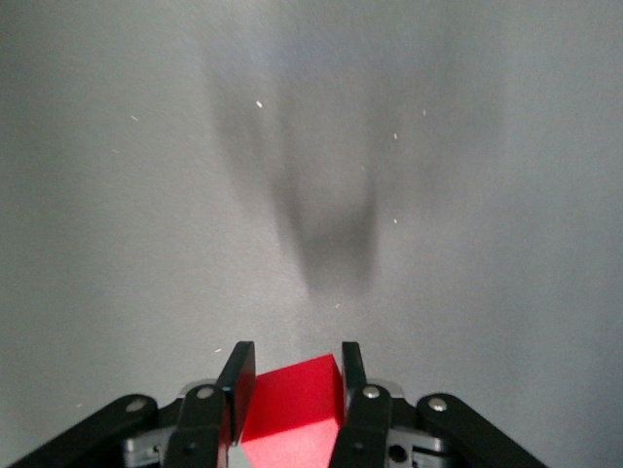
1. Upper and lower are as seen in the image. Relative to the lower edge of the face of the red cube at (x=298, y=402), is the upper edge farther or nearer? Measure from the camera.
farther
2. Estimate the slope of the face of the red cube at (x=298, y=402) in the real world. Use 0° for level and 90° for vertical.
81°
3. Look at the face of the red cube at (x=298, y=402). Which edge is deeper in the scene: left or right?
left
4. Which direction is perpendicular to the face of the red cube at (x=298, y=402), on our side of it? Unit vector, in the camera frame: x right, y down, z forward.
[-0.23, -0.87, -0.43]
